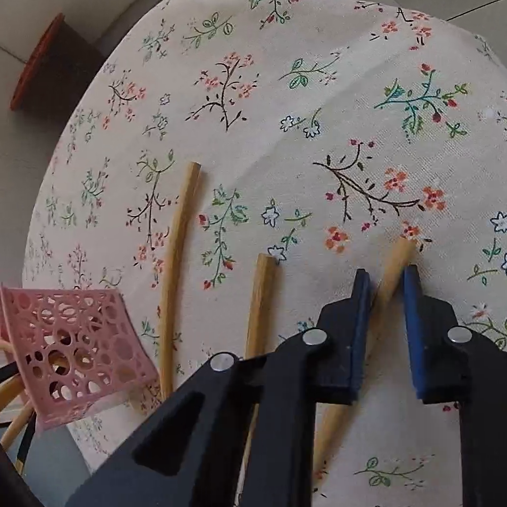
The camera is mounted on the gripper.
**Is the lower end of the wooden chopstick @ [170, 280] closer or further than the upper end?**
further

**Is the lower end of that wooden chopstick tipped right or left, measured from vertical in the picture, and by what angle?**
left by 7°

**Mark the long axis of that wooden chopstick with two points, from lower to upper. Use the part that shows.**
[167, 400] and [195, 162]

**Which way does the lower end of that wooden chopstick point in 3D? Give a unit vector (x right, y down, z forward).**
(-0.22, 0.96, 0.14)

